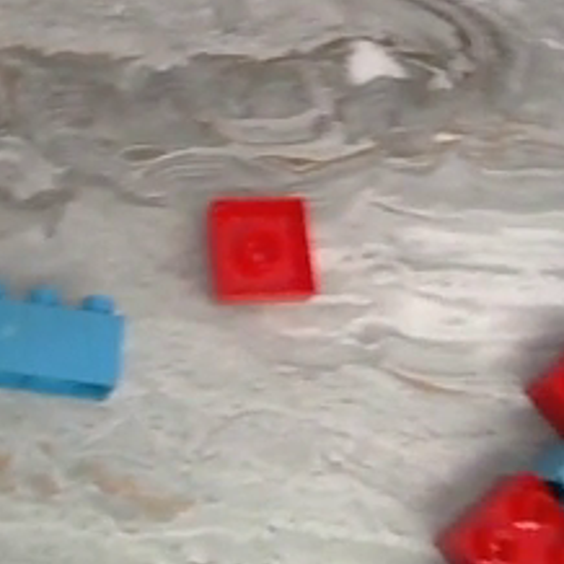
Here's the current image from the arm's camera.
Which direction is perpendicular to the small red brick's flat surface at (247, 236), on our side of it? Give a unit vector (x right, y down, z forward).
(0.30, -0.20, -0.93)
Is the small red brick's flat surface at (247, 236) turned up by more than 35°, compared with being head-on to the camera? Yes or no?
No.
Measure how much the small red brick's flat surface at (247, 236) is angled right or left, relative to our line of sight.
16° right.
